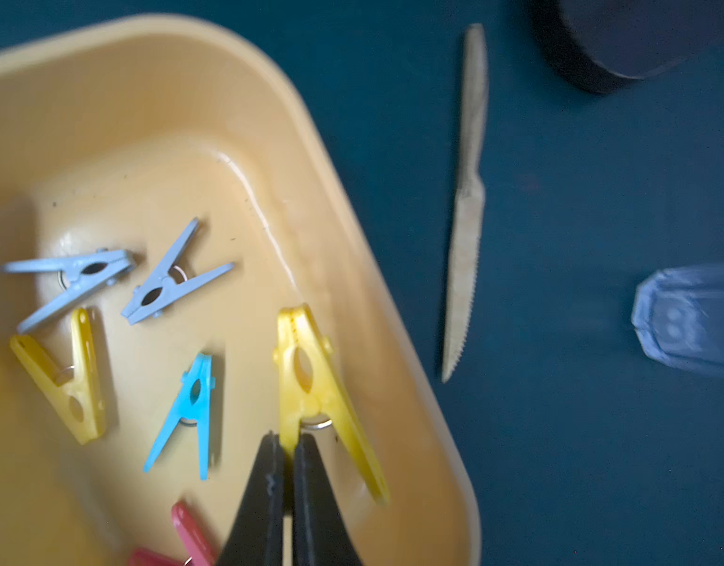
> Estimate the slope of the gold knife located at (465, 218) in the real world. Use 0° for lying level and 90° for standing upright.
1°
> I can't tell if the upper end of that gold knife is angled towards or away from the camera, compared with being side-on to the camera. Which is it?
away
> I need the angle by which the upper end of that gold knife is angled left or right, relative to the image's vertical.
4° right
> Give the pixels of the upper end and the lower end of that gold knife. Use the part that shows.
(479, 22) and (454, 384)
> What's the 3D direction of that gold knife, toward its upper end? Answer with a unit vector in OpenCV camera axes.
[0.10, -0.99, 0.12]
